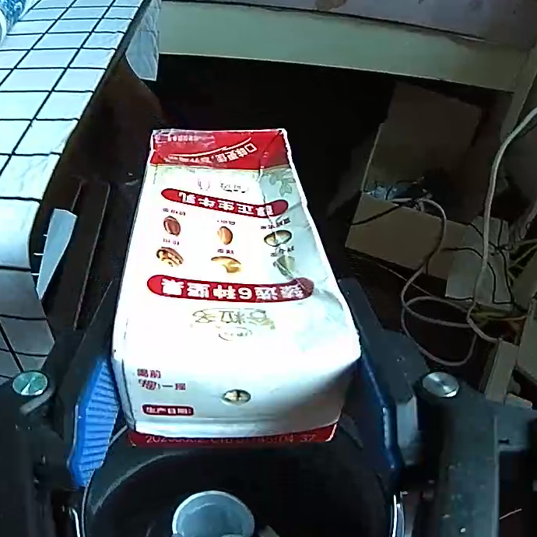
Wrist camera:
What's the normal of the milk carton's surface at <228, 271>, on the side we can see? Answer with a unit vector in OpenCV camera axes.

(0.08, -0.75, -0.66)

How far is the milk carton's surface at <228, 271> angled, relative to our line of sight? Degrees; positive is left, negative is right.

-3

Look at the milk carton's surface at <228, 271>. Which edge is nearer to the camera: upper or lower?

the lower edge

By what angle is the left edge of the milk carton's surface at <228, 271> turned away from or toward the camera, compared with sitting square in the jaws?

2° toward the camera

